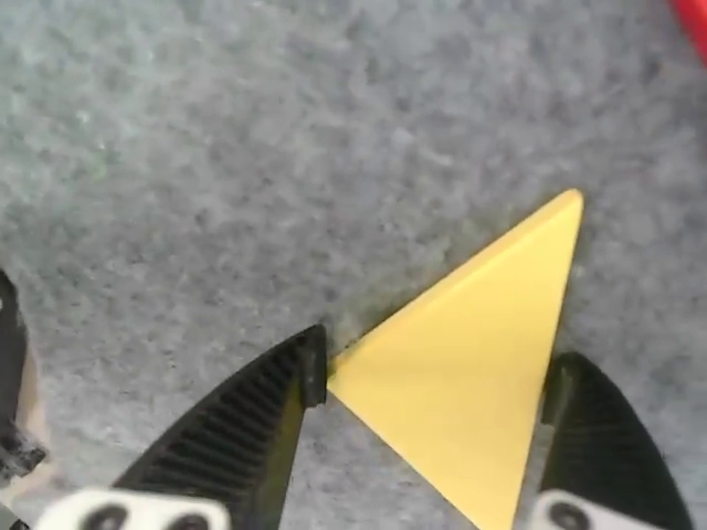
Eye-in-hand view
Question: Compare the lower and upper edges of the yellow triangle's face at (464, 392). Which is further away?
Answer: lower

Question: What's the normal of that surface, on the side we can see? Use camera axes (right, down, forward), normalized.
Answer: (-0.12, 0.44, -0.89)

